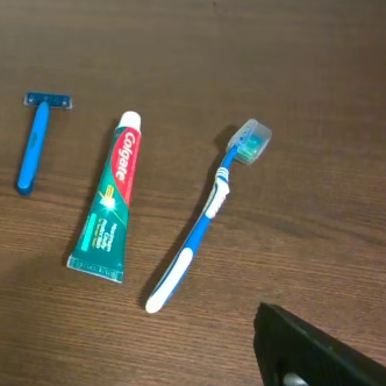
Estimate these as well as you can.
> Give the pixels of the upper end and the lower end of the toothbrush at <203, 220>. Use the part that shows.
<256, 120> and <153, 315>
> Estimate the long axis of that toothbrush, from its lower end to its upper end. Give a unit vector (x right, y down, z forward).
[0.35, -0.64, 0.68]
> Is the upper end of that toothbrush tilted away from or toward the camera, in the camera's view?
away
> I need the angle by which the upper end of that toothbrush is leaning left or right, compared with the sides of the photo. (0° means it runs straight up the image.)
right by 28°
